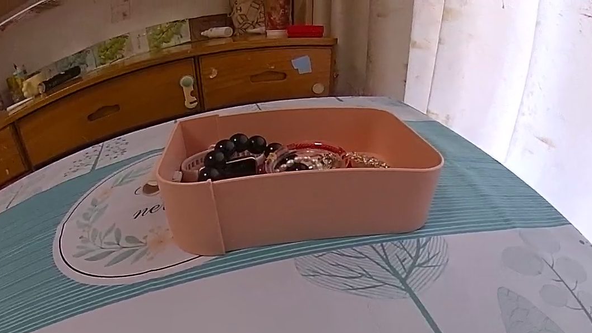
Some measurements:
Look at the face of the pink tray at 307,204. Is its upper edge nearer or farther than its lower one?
nearer
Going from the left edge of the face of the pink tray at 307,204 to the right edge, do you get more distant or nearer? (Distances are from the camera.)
more distant
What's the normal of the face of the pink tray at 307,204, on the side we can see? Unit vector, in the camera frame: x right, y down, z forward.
x=0.16, y=0.42, z=-0.89
